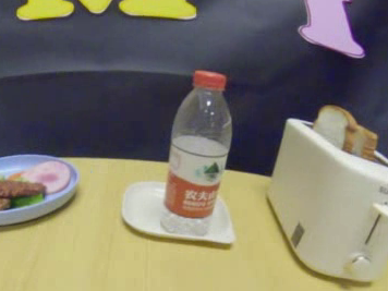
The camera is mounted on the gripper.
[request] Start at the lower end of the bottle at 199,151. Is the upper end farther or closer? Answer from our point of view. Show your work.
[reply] Ends: upper 210,71; lower 183,235
Axis, lower to upper (right, down, forward): (0.16, -0.96, -0.23)
Result: Closer
